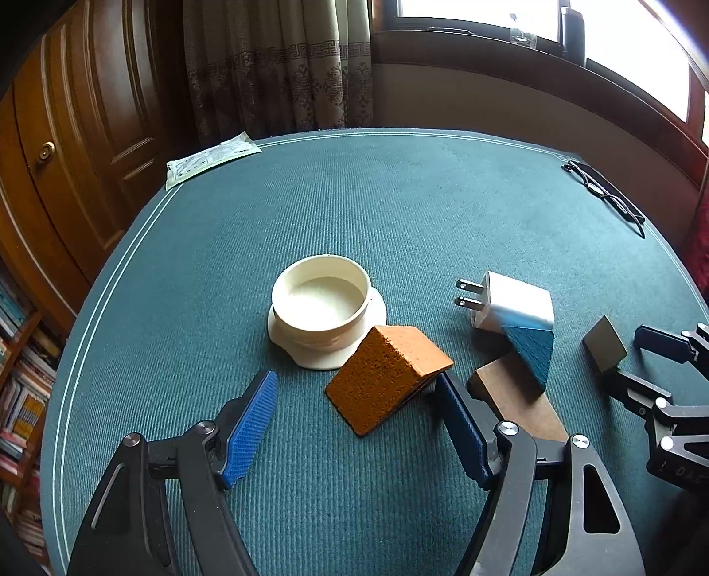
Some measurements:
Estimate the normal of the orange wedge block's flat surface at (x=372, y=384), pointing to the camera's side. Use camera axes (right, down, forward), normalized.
(-0.59, -0.11, -0.80)
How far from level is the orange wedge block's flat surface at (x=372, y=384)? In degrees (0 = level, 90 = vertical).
46°
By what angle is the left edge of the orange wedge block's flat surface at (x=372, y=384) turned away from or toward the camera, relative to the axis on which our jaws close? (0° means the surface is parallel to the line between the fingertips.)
37° away
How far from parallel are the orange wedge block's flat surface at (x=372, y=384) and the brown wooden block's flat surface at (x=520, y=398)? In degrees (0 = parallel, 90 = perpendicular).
45°
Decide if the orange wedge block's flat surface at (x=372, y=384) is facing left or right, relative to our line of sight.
Left
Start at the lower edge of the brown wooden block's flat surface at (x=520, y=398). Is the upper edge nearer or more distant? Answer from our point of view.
More distant
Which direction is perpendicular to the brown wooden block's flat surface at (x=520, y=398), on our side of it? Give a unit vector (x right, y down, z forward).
(-0.06, -0.65, -0.76)
